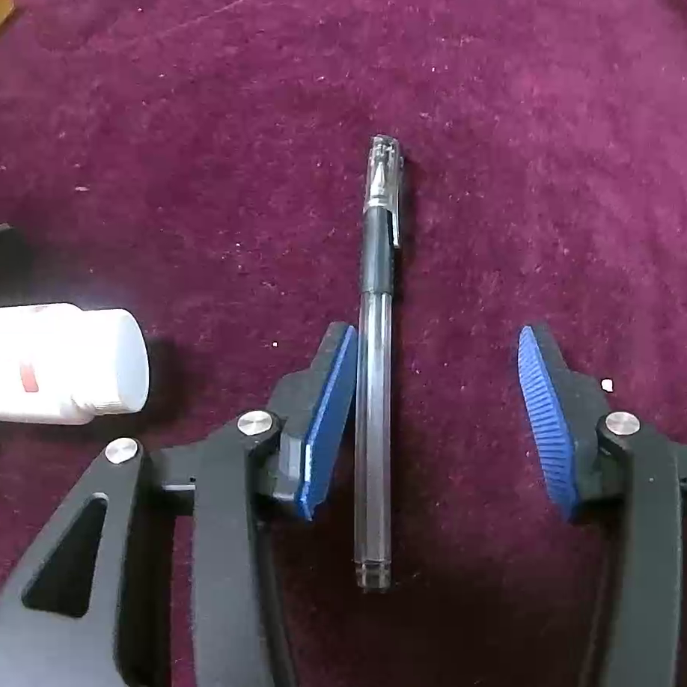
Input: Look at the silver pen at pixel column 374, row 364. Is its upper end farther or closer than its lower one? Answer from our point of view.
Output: Farther.
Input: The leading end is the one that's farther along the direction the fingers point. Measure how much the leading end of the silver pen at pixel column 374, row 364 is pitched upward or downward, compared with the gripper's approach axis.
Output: 43° up.
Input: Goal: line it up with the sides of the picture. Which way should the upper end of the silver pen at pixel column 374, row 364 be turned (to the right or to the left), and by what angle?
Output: Turn it 2° left.
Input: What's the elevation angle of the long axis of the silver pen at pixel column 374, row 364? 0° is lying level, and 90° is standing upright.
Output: 2°.
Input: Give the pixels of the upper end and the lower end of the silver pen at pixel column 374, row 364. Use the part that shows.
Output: column 388, row 135 and column 370, row 590
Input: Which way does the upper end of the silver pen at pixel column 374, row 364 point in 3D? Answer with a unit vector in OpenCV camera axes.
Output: (0.08, -0.96, 0.28)
